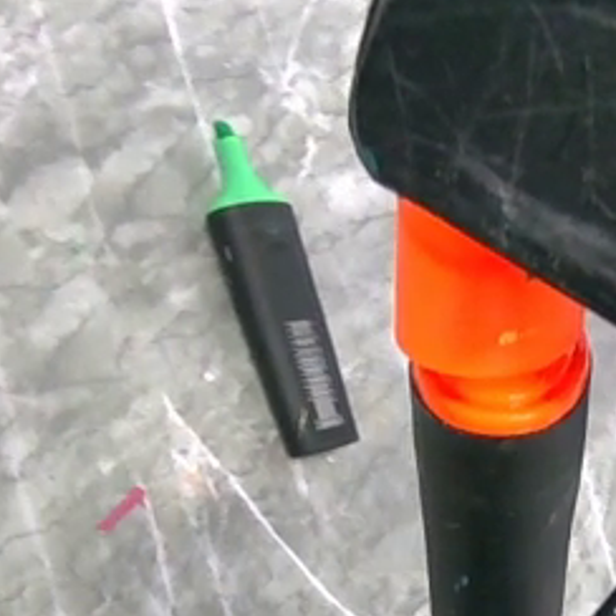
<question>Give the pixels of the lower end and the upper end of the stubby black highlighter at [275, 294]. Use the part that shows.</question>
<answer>[324, 451] and [221, 121]</answer>
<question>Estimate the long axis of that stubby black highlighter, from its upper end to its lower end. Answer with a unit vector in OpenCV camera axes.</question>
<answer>[0.27, 0.94, -0.19]</answer>
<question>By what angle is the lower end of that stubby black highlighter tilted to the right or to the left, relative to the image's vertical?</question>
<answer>17 deg right</answer>
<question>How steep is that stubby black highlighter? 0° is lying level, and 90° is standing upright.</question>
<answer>2 deg</answer>
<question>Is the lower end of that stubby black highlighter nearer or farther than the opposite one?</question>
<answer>nearer</answer>
